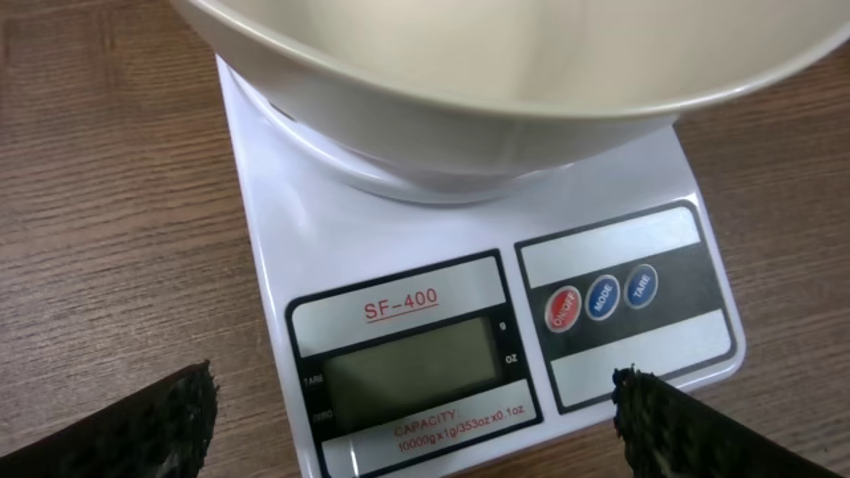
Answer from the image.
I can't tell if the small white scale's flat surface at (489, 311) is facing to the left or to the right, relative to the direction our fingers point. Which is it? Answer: to the right
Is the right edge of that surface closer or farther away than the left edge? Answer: farther away
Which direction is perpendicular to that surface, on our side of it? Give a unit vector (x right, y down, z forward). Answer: x=0.14, y=-0.14, z=-0.98
